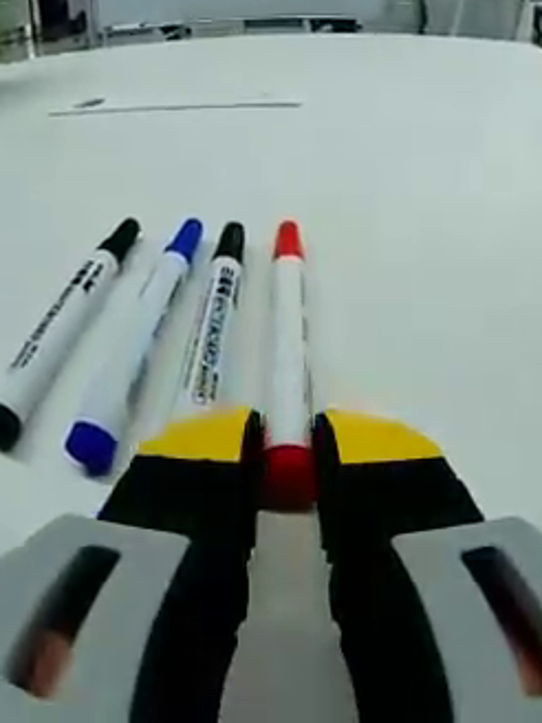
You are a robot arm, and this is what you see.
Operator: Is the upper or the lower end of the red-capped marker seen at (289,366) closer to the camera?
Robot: Lower.
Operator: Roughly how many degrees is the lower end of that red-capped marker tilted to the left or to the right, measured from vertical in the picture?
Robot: 0 degrees.
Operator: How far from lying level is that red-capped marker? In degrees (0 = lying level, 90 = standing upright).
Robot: 6 degrees.
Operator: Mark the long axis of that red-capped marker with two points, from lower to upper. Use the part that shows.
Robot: (288,510) and (289,221)
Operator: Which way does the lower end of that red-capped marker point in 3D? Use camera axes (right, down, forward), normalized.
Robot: (-0.03, 0.65, -0.76)
